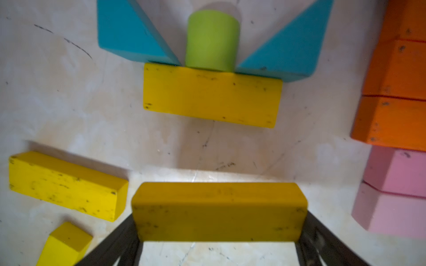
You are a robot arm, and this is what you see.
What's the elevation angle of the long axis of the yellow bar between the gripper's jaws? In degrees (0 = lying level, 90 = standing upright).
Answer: 3 degrees
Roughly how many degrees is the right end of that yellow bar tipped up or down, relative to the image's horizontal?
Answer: down by 1 degree
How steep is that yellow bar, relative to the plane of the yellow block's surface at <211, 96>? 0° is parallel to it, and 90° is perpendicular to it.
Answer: 3 degrees
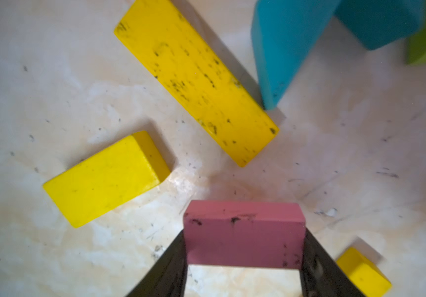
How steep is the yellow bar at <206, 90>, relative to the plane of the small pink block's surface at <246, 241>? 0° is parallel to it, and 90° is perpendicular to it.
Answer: 2 degrees
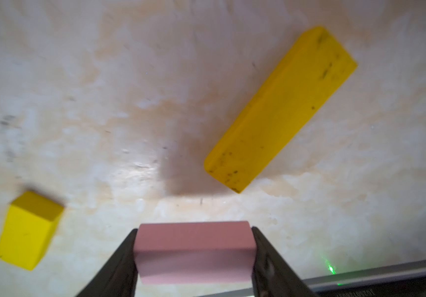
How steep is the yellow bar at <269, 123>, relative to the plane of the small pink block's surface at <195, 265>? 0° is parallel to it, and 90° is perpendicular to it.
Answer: 1 degree
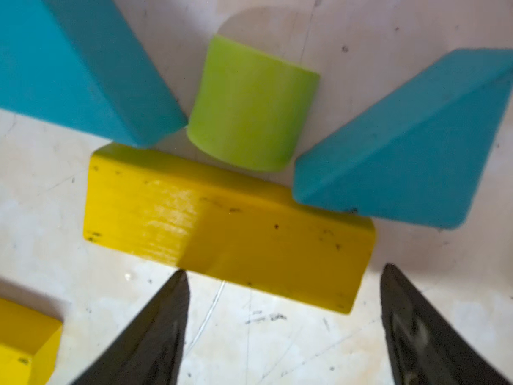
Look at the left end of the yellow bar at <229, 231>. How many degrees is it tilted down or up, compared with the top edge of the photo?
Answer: up by 18 degrees
